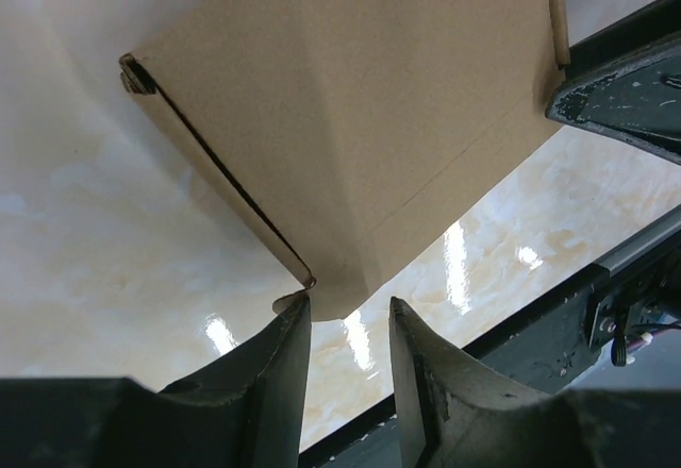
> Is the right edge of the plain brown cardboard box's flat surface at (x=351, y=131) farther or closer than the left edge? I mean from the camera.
Farther.
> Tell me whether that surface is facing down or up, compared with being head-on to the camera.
Down.
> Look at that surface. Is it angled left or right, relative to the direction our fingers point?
Right.
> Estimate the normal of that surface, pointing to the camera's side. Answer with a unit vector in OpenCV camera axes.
(0.48, 0.40, -0.78)
